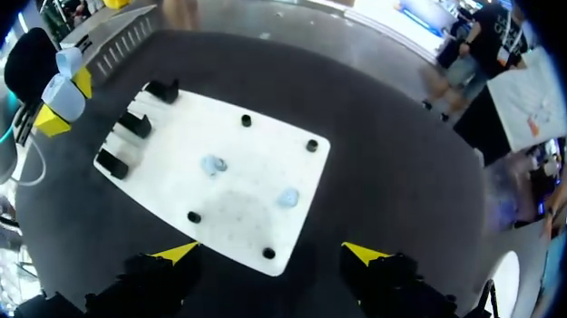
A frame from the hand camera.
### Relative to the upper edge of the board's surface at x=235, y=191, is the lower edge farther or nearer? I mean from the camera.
nearer

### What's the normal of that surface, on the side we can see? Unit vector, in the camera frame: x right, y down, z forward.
x=0.09, y=-0.41, z=-0.91

